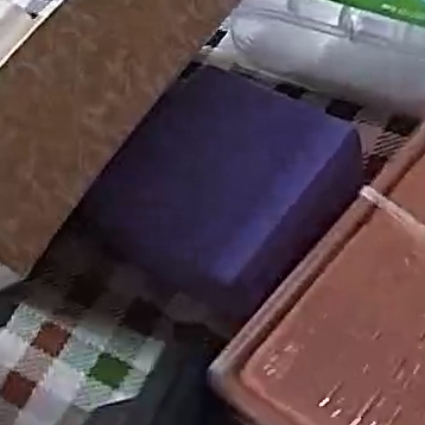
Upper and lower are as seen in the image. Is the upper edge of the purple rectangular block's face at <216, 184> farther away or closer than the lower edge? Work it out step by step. Normal (right, down, forward): [-0.18, -0.56, -0.81]
Result: Farther away.
